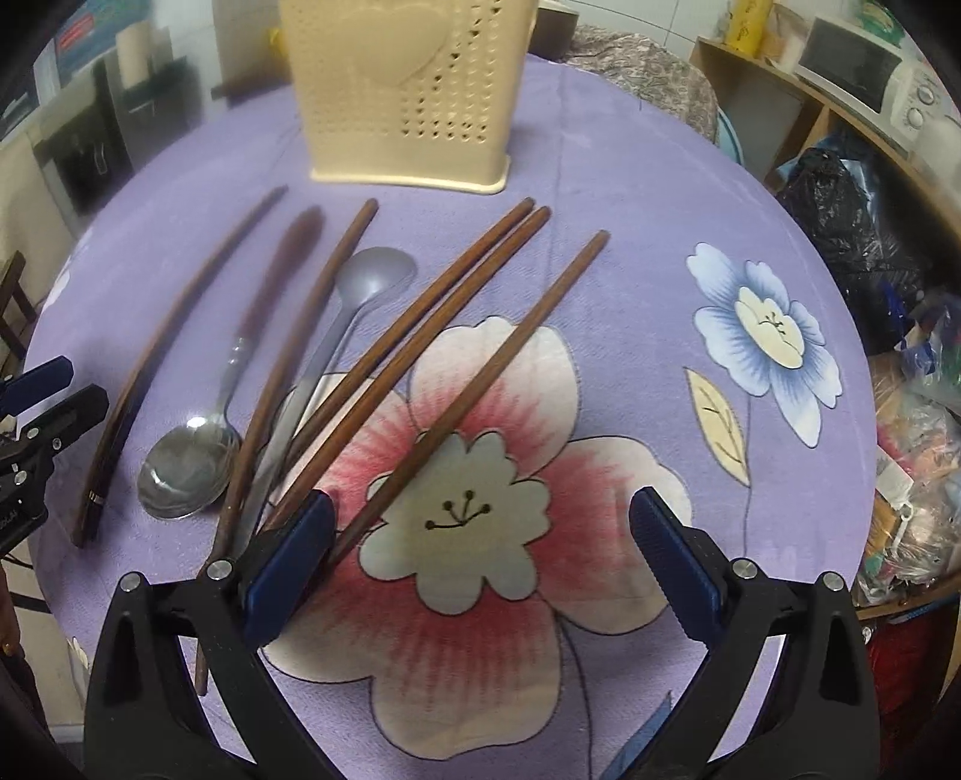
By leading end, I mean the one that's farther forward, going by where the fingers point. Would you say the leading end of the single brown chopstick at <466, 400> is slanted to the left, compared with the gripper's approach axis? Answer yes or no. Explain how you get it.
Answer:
Ends: upper <608, 232>; lower <324, 568>
Axis, lower to upper (right, down, forward): x=0.58, y=-0.70, z=0.41
Fingers: x=0.00, y=-0.26, z=0.96
Result: no
